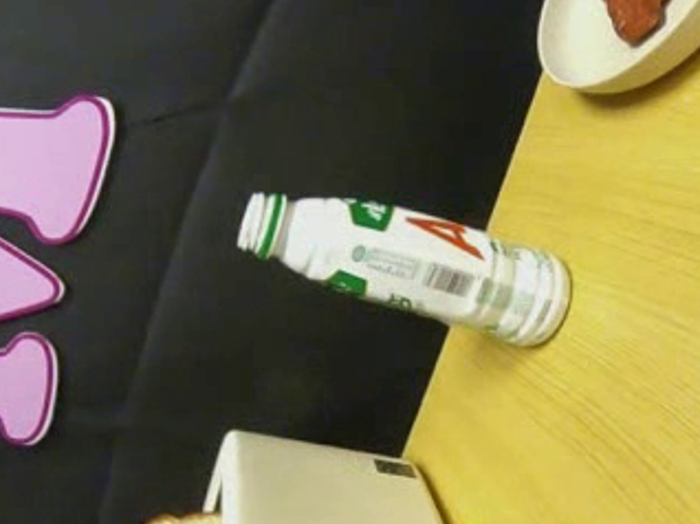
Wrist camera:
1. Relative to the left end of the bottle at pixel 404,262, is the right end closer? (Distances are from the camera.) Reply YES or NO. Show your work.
Ends: right 567,312; left 239,221
Axis, left to right (right, down, forward): (0.96, 0.28, 0.08)
Result: NO
